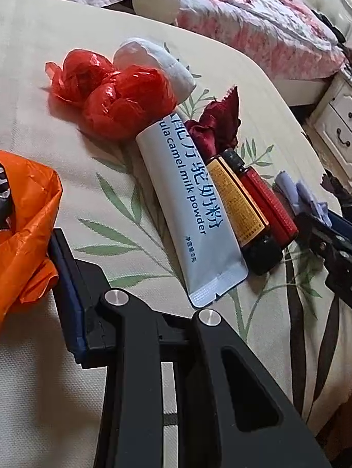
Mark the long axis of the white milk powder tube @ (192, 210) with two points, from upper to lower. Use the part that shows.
(154, 123) and (221, 299)

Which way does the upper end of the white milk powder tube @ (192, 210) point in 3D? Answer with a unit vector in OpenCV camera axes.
(-0.37, -0.92, -0.08)

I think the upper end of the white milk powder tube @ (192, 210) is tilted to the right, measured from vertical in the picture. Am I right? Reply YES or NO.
NO

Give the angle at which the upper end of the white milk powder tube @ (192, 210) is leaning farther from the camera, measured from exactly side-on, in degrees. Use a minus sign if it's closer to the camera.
-2

